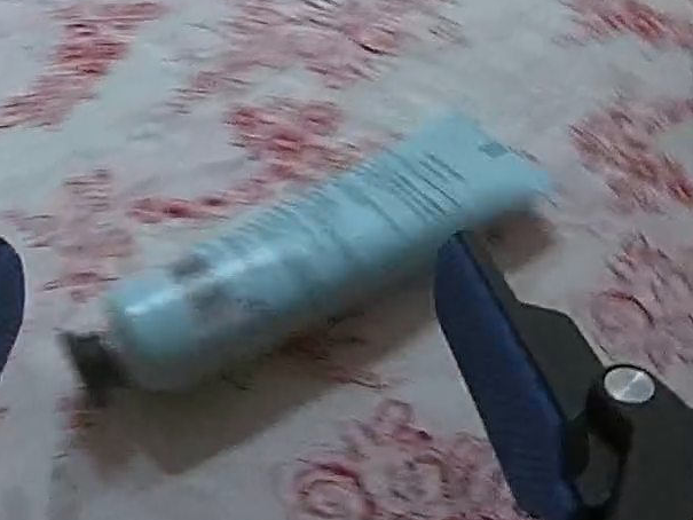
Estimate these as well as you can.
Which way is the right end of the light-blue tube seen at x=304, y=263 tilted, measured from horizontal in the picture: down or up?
up
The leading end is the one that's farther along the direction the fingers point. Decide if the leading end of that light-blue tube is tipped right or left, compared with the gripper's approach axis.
right
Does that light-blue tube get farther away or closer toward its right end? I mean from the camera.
farther away
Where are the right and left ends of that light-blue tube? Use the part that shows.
x=522, y=132 and x=78, y=378
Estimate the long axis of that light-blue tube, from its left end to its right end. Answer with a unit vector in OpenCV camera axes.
x=0.78, y=-0.45, z=0.44
